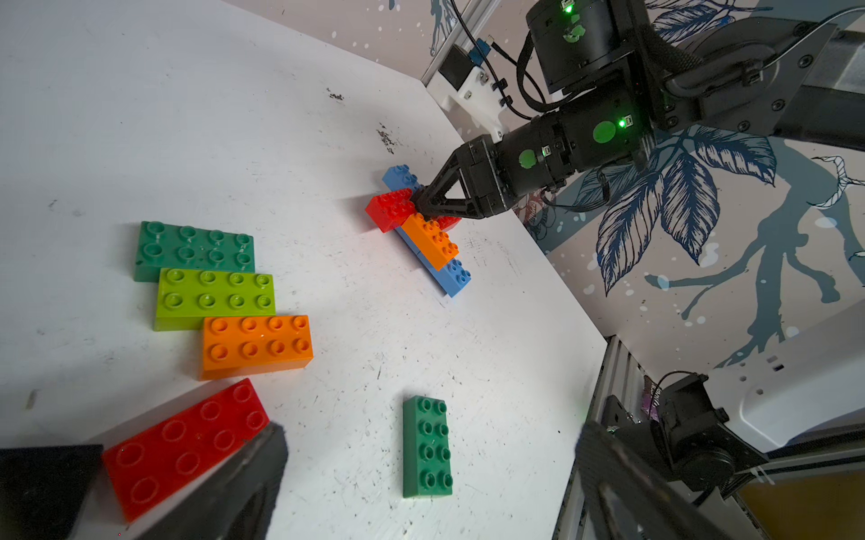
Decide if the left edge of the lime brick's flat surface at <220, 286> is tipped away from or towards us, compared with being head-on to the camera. Towards.
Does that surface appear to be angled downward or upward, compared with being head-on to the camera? Up.
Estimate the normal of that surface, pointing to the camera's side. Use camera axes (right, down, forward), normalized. [0.60, -0.53, -0.60]
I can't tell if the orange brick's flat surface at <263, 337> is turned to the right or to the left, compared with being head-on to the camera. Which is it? Right.
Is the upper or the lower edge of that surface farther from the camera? Upper.
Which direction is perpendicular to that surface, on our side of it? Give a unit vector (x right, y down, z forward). [0.59, -0.54, -0.60]
